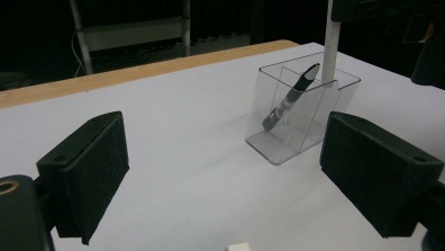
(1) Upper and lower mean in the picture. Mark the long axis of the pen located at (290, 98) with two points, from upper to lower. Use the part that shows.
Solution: (319, 64) and (264, 129)
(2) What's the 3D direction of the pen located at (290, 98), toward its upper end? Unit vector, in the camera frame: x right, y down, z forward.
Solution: [0.32, -0.54, -0.78]
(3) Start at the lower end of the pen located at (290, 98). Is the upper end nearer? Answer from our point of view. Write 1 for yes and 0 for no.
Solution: 1
